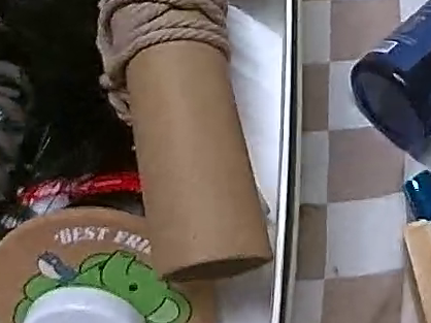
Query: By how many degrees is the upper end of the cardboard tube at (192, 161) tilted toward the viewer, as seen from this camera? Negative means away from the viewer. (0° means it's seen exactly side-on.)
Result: -22
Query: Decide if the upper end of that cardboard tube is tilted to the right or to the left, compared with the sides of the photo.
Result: To the left.
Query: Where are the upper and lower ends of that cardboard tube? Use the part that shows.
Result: (173, 42) and (214, 279)
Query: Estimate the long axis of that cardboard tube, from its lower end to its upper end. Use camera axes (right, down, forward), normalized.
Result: (-0.17, -0.92, 0.35)
